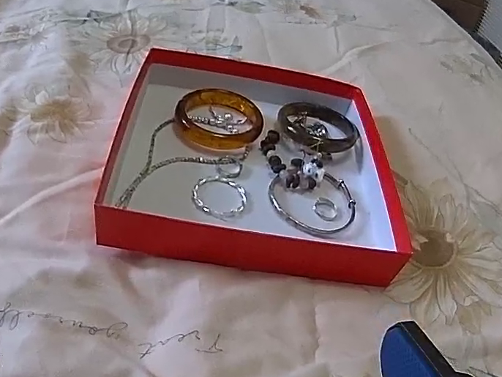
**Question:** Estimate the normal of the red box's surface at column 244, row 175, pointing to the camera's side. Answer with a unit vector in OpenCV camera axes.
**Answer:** [0.20, -0.69, -0.70]

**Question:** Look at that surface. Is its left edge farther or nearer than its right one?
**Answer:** nearer

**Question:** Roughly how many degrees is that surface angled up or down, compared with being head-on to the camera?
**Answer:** up by 46°

